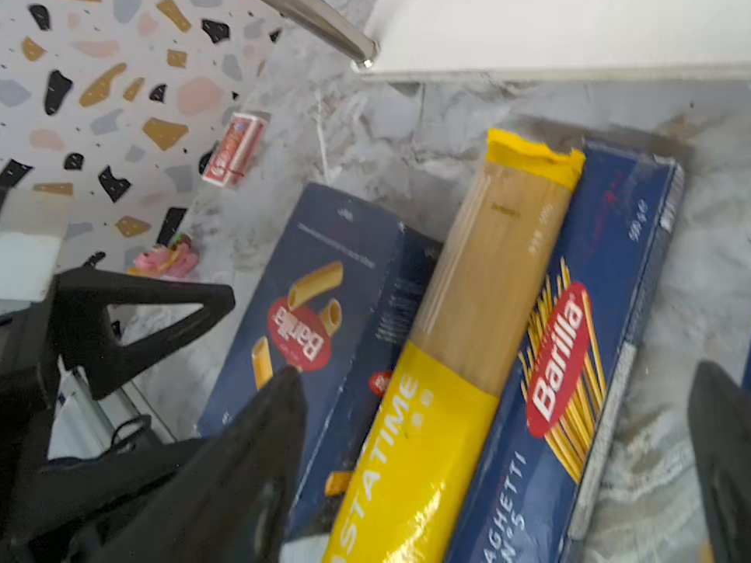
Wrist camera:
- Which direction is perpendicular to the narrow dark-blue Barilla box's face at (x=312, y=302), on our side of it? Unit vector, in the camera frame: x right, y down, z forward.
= x=-0.70, y=-0.20, z=-0.68
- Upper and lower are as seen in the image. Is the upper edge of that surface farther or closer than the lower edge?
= Farther.
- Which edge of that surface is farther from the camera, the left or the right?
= Left.
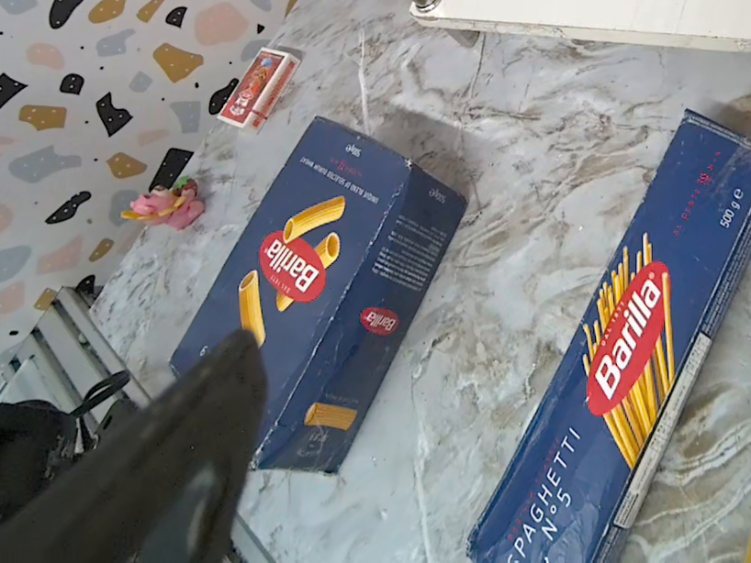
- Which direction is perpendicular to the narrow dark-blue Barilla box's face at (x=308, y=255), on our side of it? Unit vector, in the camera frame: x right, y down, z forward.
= x=-0.68, y=-0.26, z=-0.69
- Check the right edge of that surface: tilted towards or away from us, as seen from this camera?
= Towards.
